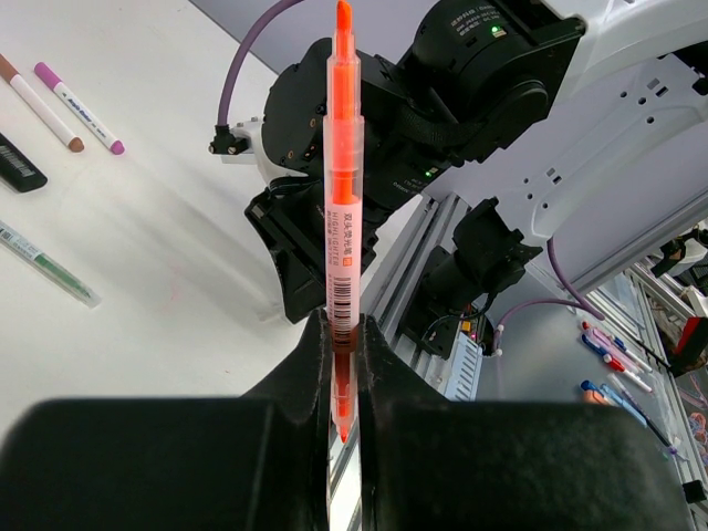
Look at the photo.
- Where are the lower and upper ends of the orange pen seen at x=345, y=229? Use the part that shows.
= x=345, y=440 and x=345, y=0
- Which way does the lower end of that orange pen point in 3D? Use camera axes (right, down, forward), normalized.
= [-0.01, 0.92, 0.39]
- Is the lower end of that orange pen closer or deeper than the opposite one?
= Deeper.
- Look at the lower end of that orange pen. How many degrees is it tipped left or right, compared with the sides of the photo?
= 0 deg.
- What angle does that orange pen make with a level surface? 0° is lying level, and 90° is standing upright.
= 52 deg.
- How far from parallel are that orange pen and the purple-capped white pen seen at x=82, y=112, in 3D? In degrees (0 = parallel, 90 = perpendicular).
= 53 deg.
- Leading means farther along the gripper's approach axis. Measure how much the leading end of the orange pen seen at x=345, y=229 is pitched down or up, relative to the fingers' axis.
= 64 deg up.
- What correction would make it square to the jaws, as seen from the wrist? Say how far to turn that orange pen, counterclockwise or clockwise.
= 0 deg.
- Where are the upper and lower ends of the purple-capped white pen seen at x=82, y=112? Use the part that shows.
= x=36, y=65 and x=121, y=153
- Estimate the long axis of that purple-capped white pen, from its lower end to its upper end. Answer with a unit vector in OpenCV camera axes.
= [-0.71, -0.70, 0.09]
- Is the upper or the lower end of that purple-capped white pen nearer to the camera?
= The lower end.
